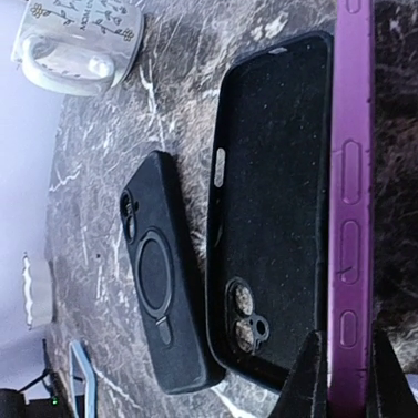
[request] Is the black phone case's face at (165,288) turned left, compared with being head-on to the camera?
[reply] Yes.
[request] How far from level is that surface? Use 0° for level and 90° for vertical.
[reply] 1°.
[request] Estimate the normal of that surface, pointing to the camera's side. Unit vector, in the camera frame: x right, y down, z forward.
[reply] x=-0.84, y=-0.06, z=-0.55
